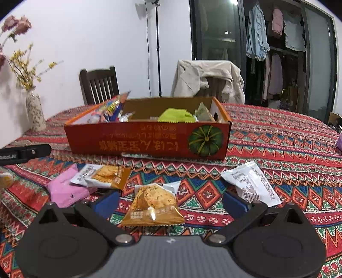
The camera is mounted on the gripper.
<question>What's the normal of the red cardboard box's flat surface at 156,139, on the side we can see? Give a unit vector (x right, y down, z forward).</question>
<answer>x=-0.13, y=0.48, z=-0.87</answer>
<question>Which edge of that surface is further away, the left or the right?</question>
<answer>Left.</answer>
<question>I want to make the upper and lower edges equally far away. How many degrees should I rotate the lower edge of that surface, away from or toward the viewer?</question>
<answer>Turn it toward the viewer by 29°.</answer>
